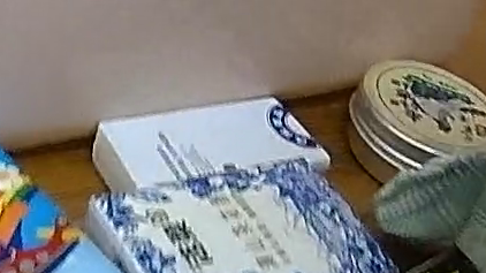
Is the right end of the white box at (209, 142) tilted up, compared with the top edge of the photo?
yes

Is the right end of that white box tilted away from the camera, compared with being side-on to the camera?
yes

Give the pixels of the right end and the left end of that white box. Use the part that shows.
(324, 125) and (93, 159)

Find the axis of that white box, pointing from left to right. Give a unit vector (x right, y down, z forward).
(0.85, -0.13, 0.51)

